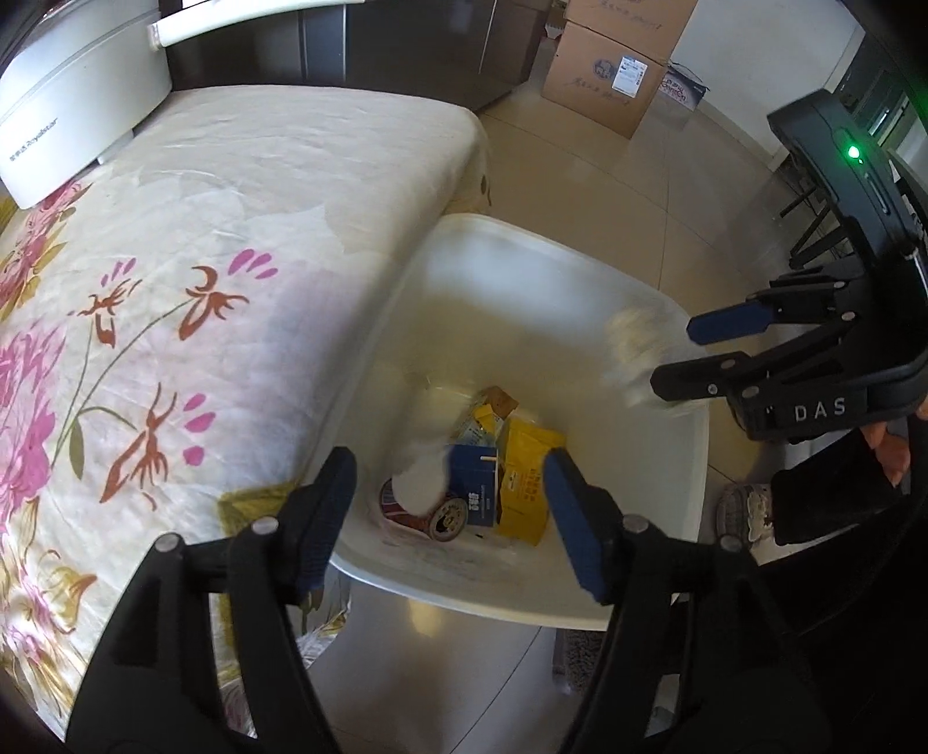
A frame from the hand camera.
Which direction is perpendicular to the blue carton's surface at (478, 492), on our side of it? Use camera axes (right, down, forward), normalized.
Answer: (-0.08, 0.32, -0.94)
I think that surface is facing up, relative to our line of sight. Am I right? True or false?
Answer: False.
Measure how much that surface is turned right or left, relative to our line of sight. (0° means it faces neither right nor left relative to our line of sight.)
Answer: 3 degrees left.
